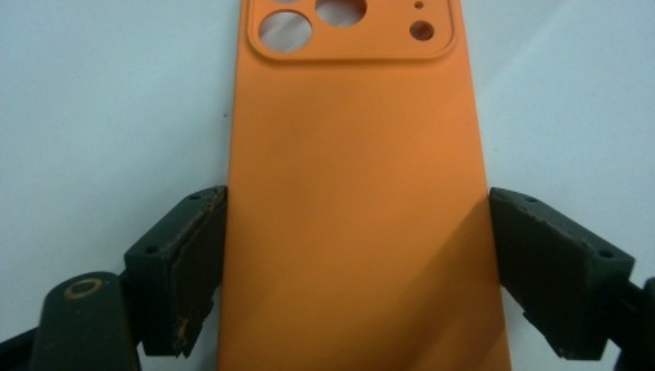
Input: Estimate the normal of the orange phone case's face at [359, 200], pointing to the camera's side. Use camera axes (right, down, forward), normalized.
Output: (0.02, -0.24, -0.97)
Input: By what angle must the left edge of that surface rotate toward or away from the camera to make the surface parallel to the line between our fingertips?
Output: Turn it 1° away from the camera.
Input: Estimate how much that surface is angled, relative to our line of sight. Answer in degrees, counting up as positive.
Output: 11
